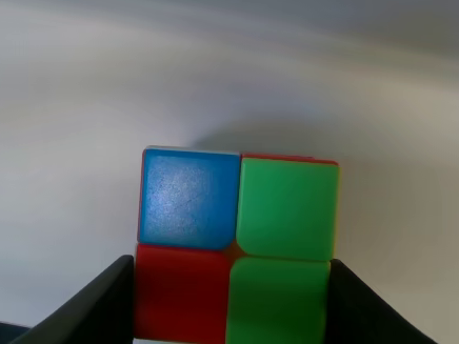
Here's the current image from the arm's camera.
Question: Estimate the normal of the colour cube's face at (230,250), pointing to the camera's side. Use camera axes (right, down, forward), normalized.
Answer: [-0.02, 0.01, -1.00]

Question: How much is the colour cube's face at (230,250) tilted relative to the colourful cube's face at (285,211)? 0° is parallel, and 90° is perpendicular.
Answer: 1 degree.

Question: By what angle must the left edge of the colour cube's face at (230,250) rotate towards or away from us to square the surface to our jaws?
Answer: Turn it 1 degree towards us.

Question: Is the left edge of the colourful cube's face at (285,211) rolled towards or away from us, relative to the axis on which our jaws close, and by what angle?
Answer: 0 degrees.

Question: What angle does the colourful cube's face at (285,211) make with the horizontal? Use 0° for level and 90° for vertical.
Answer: 17 degrees.

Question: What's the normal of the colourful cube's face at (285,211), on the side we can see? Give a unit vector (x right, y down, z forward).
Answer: [0.00, 0.03, -1.00]

